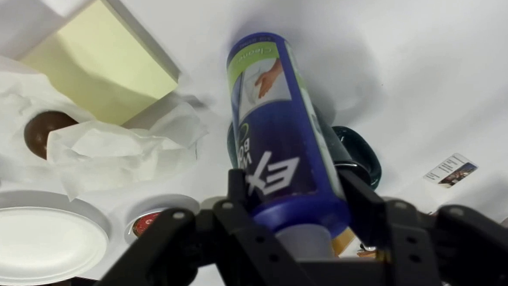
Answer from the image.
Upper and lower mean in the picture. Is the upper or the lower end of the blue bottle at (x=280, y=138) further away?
Upper
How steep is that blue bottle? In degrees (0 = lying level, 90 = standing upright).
82°
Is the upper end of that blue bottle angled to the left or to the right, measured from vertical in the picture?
Left
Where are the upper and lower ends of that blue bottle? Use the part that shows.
(x=249, y=35) and (x=312, y=242)
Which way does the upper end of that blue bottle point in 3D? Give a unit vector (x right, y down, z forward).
(-0.16, -0.74, 0.65)
